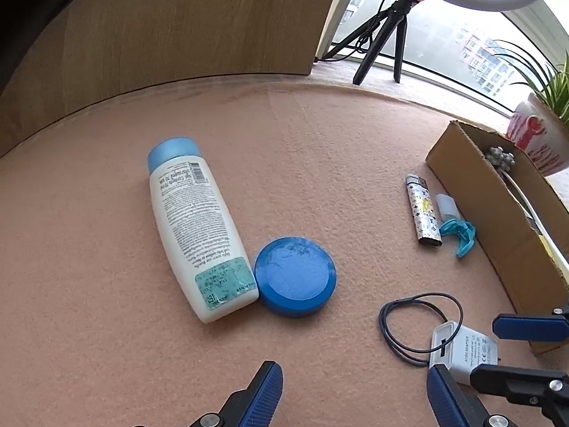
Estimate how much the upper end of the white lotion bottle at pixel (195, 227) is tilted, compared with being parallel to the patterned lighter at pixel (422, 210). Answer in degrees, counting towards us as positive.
0
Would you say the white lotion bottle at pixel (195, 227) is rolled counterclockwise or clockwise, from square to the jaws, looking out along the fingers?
counterclockwise
